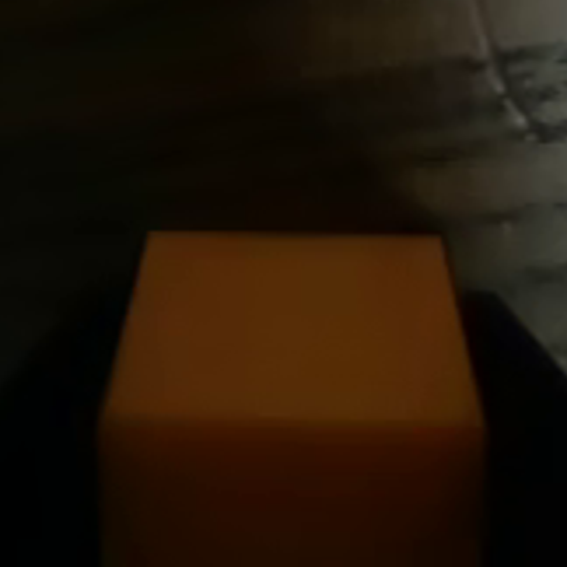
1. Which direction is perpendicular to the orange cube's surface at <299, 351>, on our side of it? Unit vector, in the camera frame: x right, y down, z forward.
(0.02, -0.83, -0.56)
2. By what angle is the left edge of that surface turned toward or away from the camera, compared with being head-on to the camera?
3° toward
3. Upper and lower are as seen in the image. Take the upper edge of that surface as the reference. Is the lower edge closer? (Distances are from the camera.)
yep
